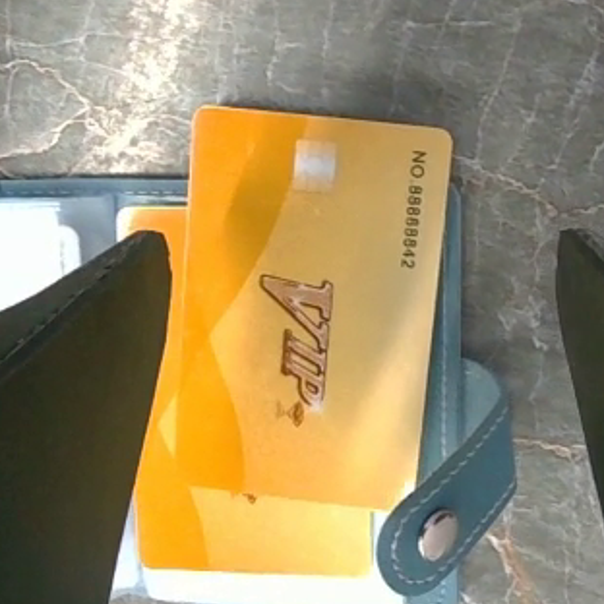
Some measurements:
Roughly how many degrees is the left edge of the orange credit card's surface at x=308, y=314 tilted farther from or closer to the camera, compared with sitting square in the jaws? 3° farther from the camera
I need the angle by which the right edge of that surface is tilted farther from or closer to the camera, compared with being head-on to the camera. 8° closer to the camera
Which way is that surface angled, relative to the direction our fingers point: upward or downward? Upward
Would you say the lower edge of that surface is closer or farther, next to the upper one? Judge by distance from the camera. Farther
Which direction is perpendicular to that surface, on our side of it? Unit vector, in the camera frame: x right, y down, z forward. [-0.13, 0.31, -0.94]
